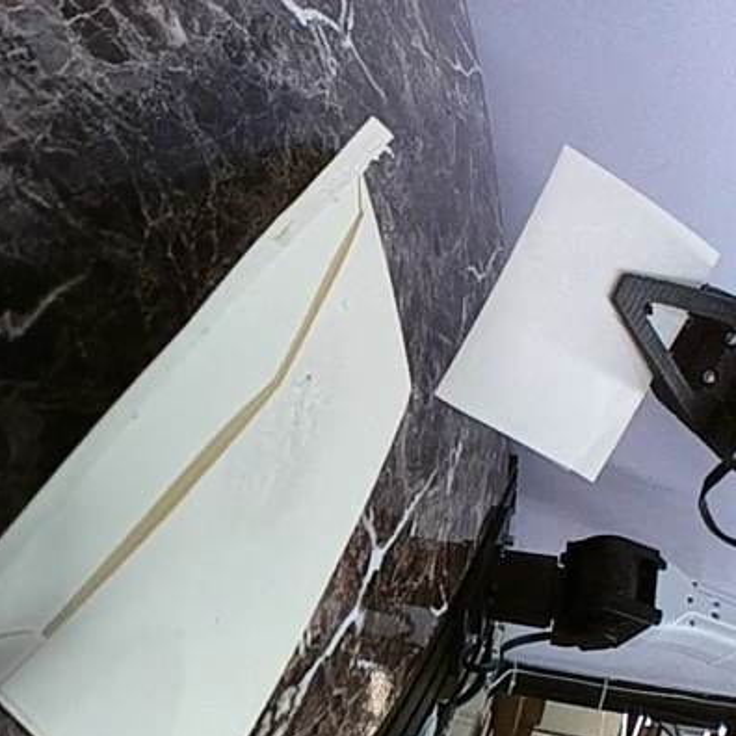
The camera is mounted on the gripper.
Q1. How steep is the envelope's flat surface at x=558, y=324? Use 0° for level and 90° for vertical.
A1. 71°.

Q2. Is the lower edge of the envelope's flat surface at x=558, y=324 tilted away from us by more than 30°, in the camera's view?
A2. No.

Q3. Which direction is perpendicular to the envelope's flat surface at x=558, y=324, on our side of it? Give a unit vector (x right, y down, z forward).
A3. [0.00, 0.33, -0.95]

